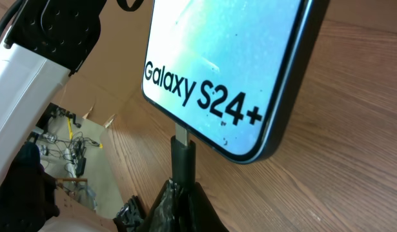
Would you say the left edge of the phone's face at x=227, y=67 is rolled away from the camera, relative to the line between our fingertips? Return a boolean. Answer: true
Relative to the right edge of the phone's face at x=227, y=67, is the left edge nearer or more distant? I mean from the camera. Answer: more distant
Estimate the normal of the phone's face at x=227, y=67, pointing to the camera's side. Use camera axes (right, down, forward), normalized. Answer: (-0.70, -0.01, -0.72)
